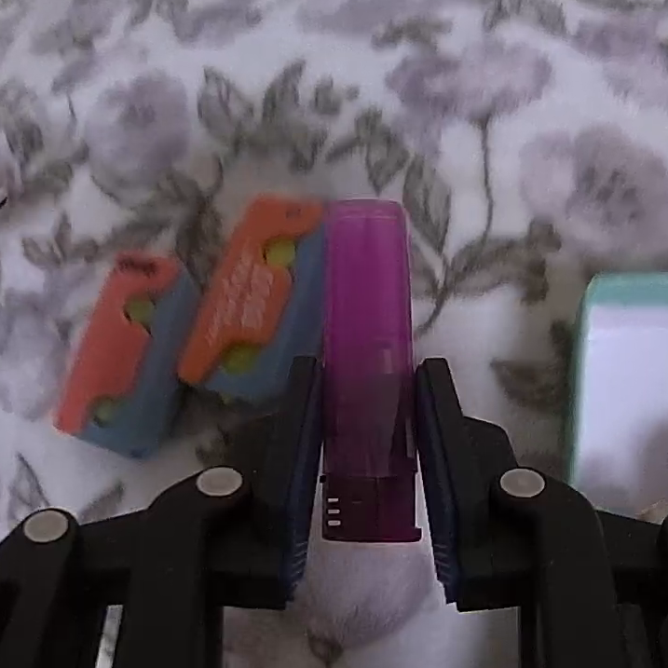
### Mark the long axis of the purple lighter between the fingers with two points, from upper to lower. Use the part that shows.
(365, 199) and (373, 542)

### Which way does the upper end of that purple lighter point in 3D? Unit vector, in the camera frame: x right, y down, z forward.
x=0.00, y=-0.97, z=0.24

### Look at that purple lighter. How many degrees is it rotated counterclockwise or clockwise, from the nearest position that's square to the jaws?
Counterclockwise by 2 degrees

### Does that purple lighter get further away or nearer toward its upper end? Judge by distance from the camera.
Further away

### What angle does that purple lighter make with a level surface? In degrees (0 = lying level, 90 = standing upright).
8 degrees

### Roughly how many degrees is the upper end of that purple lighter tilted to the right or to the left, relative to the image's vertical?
To the left by 1 degree

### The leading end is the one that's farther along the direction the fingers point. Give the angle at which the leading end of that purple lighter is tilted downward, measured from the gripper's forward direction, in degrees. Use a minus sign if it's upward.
-50

